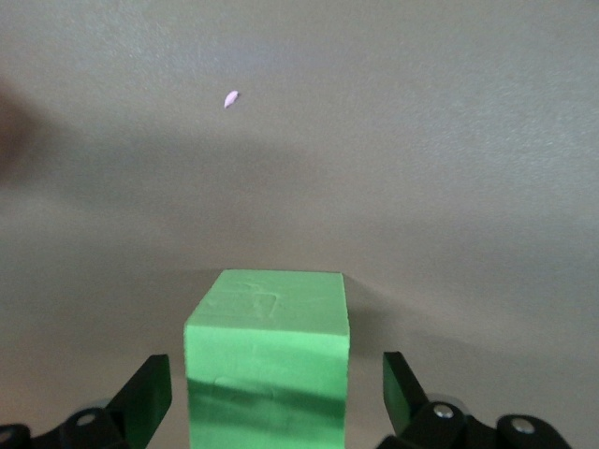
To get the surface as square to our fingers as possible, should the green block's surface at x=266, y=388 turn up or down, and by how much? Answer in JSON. {"turn": "up", "degrees": 3}
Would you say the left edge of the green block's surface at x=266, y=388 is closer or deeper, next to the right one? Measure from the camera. deeper
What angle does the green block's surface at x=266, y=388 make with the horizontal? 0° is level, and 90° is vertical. 3°
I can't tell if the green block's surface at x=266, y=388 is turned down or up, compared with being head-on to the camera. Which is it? down
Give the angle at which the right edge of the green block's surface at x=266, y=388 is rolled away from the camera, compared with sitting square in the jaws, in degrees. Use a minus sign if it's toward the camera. -6
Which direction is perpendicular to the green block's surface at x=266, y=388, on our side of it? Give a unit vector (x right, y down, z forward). x=-0.09, y=0.17, z=-0.98
